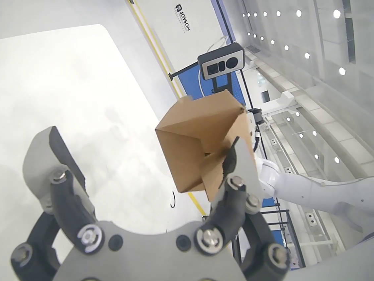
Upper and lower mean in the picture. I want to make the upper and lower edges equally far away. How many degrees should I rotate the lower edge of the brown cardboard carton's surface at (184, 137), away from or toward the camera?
turn it 22° toward the camera
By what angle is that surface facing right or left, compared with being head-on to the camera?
7° left
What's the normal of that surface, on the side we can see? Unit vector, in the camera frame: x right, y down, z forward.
(-0.09, 0.38, -0.92)
